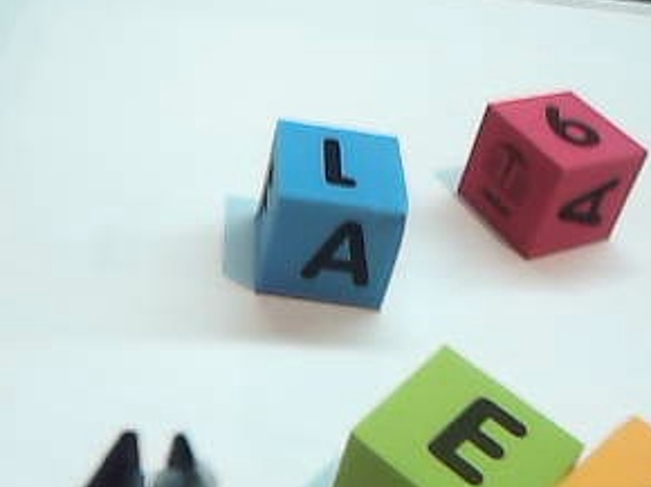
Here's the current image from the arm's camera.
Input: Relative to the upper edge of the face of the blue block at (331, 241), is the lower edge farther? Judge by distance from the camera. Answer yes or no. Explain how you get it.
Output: Normal (right, down, forward): x=0.05, y=0.65, z=-0.76
Result: Yes.
